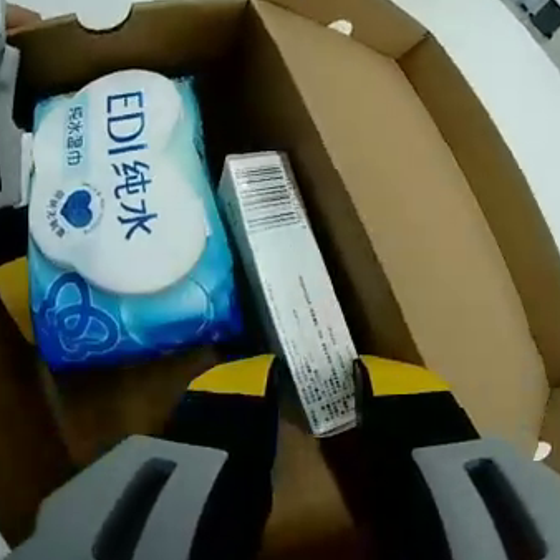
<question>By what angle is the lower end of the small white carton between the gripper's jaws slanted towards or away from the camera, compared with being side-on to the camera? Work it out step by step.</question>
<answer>Ends: lower column 348, row 429; upper column 243, row 152
Axis, upper to lower (right, down, forward): x=0.34, y=0.93, z=-0.13
Result: 6 deg towards</answer>
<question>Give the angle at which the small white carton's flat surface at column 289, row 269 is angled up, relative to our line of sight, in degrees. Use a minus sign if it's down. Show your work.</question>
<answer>Normal (right, down, forward): x=0.19, y=-0.18, z=-0.96
Result: 12</answer>
